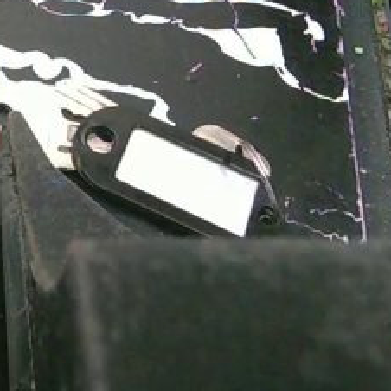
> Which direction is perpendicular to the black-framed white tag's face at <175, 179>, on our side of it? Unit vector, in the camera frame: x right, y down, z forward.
x=0.30, y=-0.40, z=-0.87
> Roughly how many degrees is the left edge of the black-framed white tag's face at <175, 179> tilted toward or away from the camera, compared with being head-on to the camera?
toward by 18°
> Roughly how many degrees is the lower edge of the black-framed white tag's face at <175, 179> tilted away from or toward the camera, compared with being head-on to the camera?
toward by 26°
